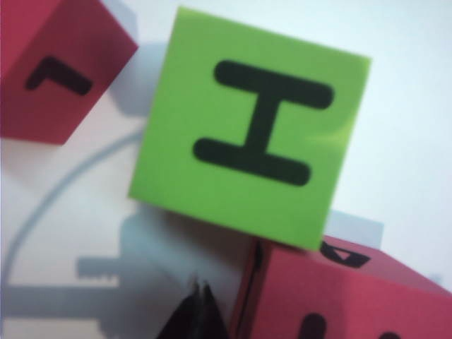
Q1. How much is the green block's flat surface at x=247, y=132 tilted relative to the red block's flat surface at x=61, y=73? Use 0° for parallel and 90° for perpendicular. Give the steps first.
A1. Normal (right, down, forward): [-0.05, 0.03, -1.00]
Other normal: [0.78, 0.62, -0.06]
Result: 88 deg

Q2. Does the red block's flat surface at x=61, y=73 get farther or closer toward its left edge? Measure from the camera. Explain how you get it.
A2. Normal (right, down, forward): [0.78, 0.62, -0.06]
Result: closer

